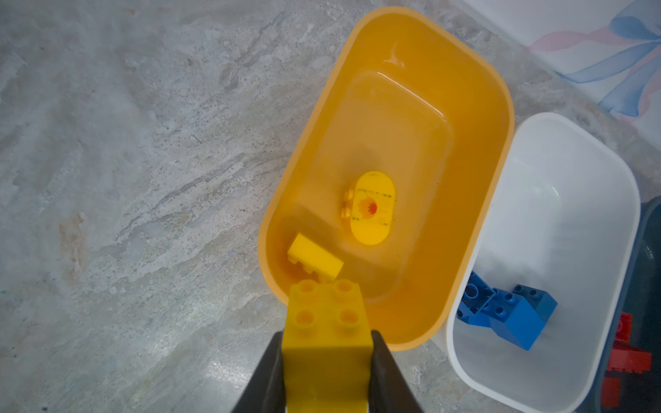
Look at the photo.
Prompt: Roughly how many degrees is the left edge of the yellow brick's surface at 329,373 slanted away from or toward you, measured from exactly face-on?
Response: toward by 3 degrees

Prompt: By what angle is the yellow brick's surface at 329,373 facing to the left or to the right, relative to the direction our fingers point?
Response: 0 degrees

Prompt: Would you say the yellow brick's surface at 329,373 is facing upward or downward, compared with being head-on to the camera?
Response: down

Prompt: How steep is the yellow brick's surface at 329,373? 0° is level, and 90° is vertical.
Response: 17 degrees

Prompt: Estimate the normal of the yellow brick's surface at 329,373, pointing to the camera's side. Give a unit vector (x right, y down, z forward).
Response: x=0.04, y=0.20, z=-0.98

